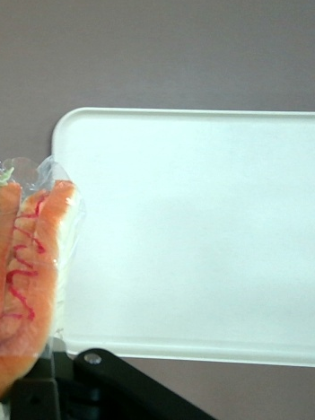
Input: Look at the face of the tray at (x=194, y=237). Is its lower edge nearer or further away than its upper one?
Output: further away
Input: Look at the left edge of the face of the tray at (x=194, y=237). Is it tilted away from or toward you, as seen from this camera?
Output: toward me
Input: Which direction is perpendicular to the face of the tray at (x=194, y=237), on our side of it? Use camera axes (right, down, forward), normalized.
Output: [0.29, 0.10, -0.95]
